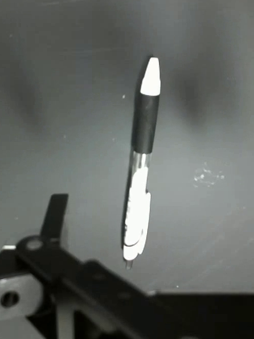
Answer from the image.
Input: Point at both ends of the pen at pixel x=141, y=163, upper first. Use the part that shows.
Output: x=150, y=57 and x=132, y=269
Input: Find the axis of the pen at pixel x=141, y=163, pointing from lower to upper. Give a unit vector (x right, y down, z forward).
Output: x=0.06, y=-0.90, z=-0.43
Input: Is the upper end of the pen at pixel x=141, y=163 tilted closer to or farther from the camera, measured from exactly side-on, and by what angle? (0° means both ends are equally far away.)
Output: Closer to the camera by 26 degrees
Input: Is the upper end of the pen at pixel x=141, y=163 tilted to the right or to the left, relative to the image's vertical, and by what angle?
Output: To the right by 5 degrees
